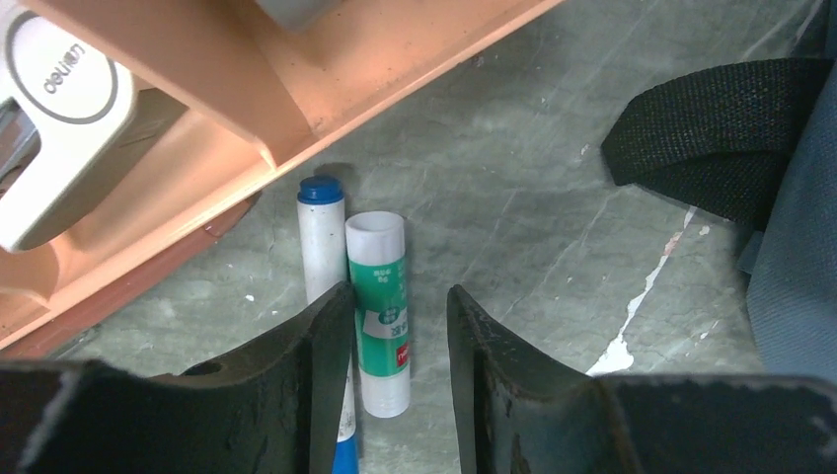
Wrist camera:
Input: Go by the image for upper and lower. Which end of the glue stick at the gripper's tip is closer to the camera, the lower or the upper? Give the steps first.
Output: Ends: upper [372, 211]; lower [388, 418]
Axis, lower to upper (right, down, forward): x=-0.04, y=-0.94, z=-0.33
Result: upper
